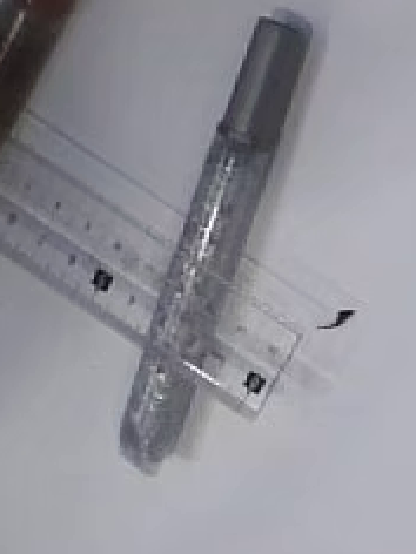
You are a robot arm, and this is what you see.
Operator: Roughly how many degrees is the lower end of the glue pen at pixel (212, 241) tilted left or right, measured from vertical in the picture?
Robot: Left by 18 degrees.
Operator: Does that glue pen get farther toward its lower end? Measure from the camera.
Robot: Yes.
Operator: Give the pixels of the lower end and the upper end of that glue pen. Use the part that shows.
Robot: (135, 469) and (287, 15)
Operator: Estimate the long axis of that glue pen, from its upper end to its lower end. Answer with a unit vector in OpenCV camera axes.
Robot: x=-0.29, y=0.91, z=0.29
